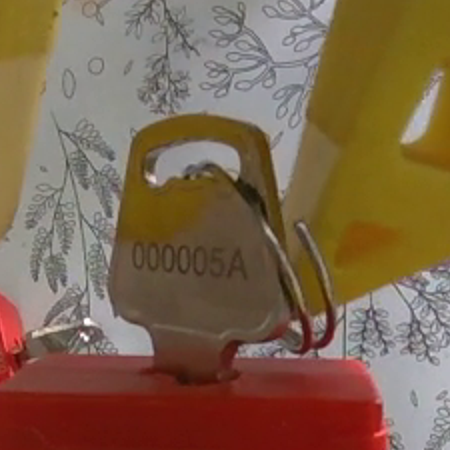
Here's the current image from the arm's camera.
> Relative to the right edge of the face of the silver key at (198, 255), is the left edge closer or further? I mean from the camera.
further
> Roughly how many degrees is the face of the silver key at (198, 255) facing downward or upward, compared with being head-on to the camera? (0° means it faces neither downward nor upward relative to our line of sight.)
3° downward
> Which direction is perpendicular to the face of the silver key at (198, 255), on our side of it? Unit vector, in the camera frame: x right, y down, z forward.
x=-0.35, y=0.01, z=-0.94
